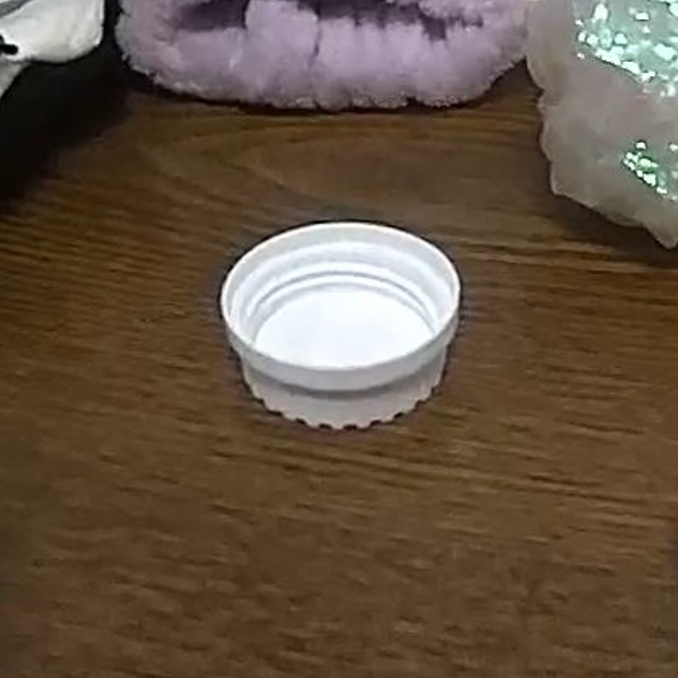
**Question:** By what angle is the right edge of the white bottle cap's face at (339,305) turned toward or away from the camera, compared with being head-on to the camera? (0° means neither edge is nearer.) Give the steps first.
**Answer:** Normal (right, down, forward): (-0.07, -0.73, -0.68)
Result: 6° toward the camera

